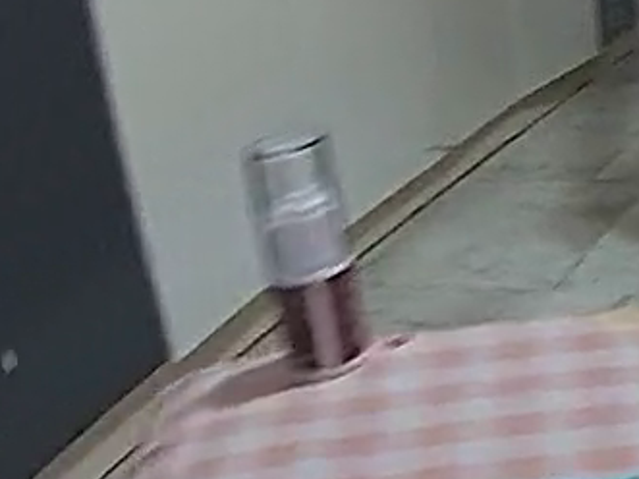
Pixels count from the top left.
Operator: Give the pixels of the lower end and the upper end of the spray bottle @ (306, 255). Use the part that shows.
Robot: (334, 372) and (280, 139)
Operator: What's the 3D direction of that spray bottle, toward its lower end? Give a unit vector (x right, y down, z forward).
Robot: x=0.23, y=0.96, z=0.15
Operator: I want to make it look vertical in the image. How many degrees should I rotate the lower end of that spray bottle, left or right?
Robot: Turn it left by 13°.
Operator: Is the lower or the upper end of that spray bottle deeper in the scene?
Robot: The lower end.
